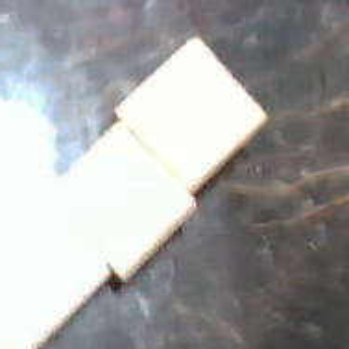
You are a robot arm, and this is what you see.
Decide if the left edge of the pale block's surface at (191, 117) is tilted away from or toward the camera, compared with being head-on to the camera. Toward the camera.
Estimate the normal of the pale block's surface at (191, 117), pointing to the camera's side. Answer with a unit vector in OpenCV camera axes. [0.17, -0.15, -0.97]
